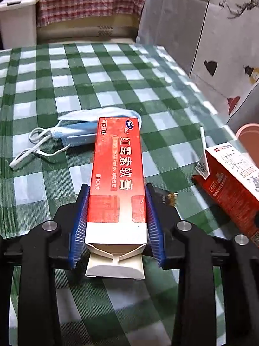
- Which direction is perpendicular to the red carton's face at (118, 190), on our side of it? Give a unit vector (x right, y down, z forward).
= x=0.03, y=-0.57, z=-0.82
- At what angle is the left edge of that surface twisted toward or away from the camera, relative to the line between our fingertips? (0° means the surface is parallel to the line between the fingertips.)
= Away by 2°
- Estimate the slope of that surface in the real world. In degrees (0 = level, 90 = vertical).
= 10°
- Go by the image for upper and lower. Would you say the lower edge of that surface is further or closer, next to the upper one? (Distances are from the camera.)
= Closer
